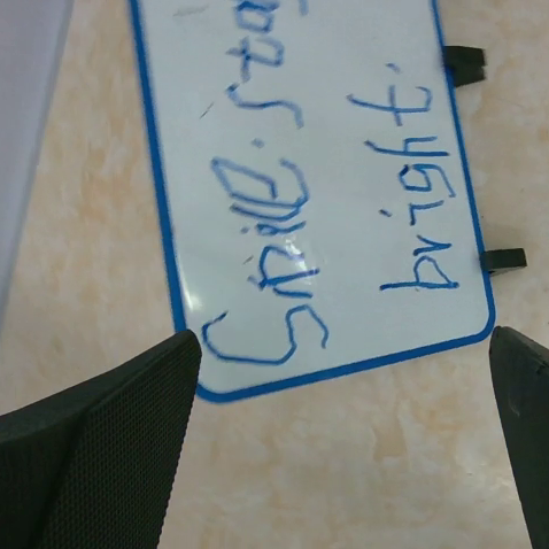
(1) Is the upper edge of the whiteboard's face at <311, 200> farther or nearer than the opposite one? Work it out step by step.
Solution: Normal (right, down, forward): x=0.34, y=-0.14, z=-0.93
Result: farther
